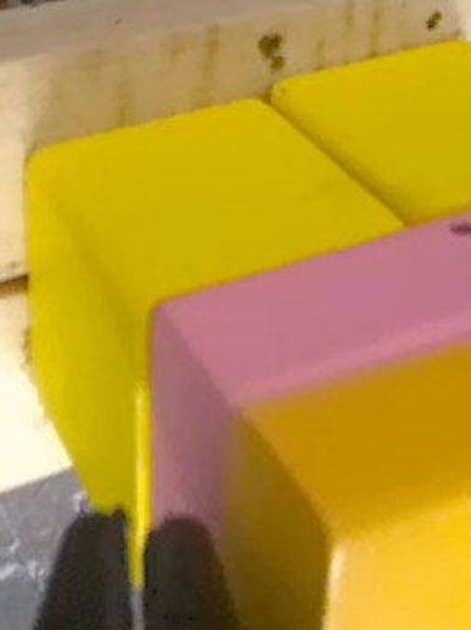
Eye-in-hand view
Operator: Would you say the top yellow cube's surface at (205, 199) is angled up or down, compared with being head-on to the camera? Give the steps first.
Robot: Normal (right, down, forward): x=0.00, y=-0.81, z=-0.59
Result: Up.
